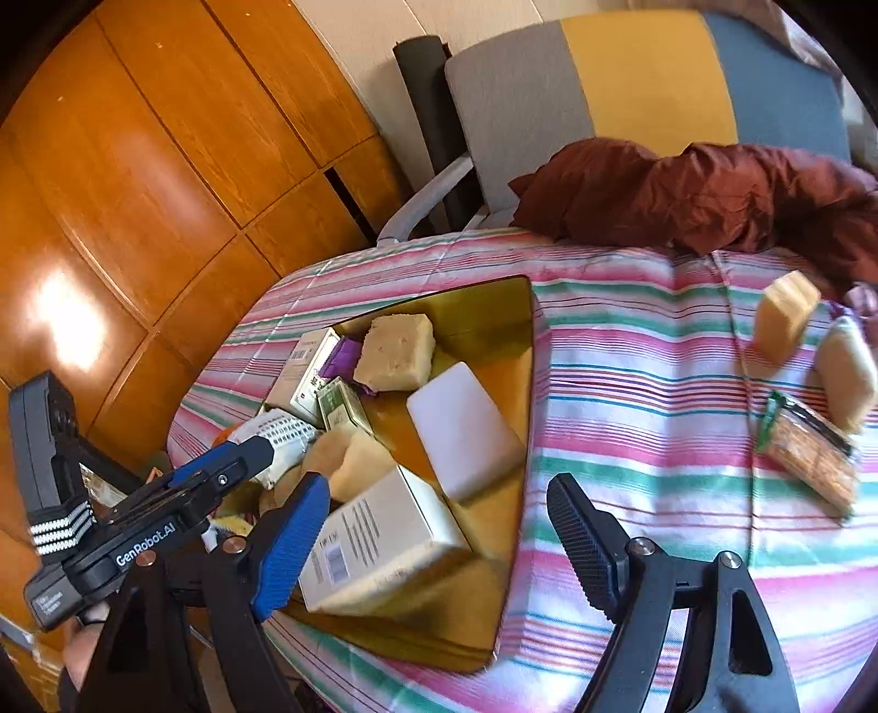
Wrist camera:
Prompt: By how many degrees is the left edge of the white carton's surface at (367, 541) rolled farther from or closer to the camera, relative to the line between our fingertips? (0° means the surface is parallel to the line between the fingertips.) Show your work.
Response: Normal (right, down, forward): (-0.44, -0.61, -0.66)
Line between the fingertips: (1.00, 0.00, 0.01)
Result: 27 deg farther from the camera.

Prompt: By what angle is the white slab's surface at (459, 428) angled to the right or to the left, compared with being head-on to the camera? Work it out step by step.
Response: Normal (right, down, forward): (-0.45, -0.64, -0.63)
Result: 28 deg to the left.

